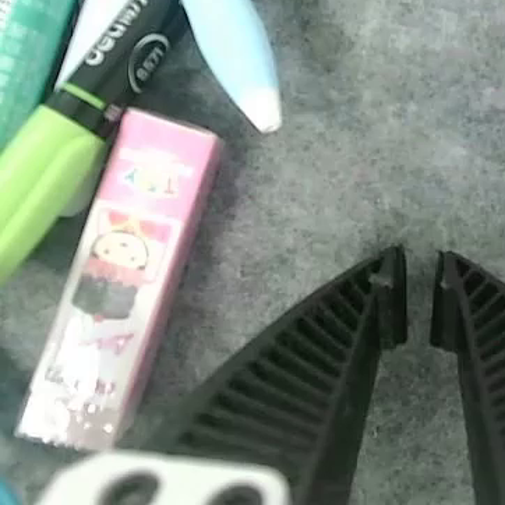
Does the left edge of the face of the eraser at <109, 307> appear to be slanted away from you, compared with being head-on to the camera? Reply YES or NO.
YES

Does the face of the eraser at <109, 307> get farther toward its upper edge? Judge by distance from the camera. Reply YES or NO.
NO

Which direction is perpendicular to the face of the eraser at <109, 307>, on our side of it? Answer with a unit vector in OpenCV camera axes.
x=-0.16, y=0.10, z=-0.98

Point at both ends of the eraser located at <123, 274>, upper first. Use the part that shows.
<173, 119> and <69, 449>

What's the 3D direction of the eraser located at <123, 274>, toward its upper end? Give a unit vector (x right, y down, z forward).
x=0.27, y=-0.95, z=-0.14

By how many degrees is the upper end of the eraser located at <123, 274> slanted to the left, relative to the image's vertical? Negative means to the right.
-18

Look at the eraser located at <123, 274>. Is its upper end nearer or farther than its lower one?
Nearer.

